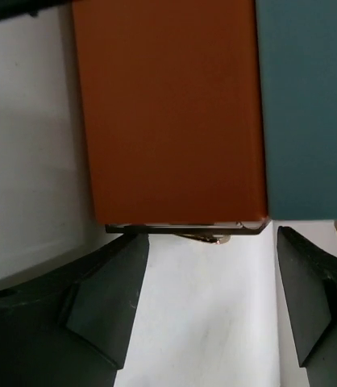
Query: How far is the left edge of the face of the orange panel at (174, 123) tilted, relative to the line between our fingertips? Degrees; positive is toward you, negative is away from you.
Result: -18
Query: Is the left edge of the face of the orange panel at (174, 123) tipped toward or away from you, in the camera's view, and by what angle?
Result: 27 degrees away
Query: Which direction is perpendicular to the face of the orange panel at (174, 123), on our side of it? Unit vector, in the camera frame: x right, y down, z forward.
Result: (-0.47, 0.11, -0.88)
